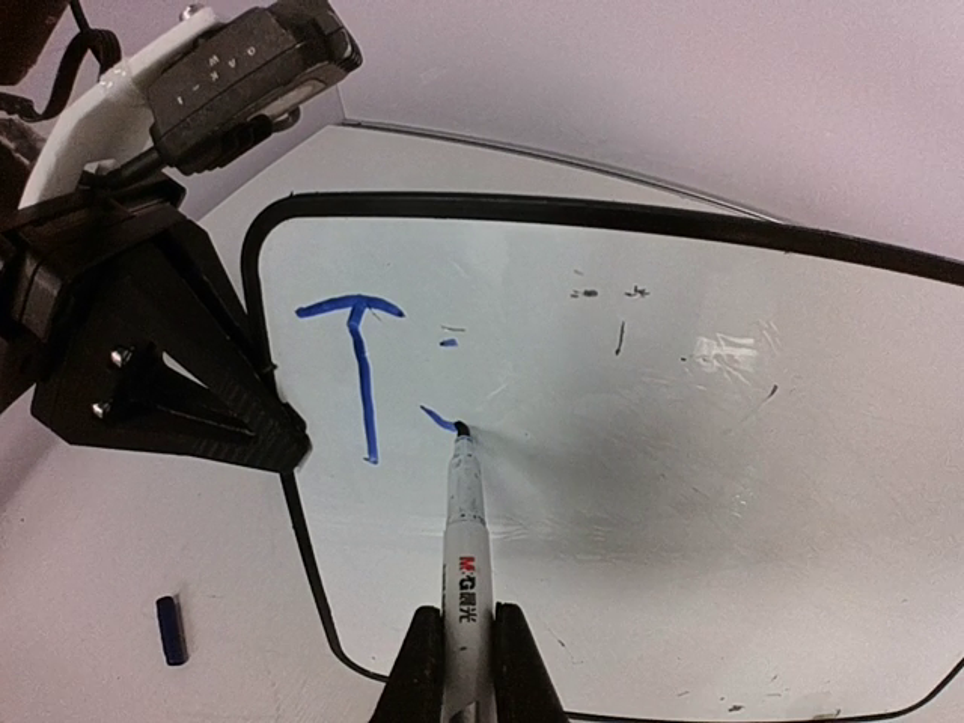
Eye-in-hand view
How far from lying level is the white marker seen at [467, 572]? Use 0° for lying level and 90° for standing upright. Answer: 19 degrees
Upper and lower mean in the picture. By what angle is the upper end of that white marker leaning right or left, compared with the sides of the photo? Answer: 1 degree left
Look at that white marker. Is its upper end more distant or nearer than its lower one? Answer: more distant
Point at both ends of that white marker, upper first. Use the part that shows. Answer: [465, 422] and [469, 722]
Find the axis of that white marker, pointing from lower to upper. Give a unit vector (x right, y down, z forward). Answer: (-0.03, -0.51, 0.86)
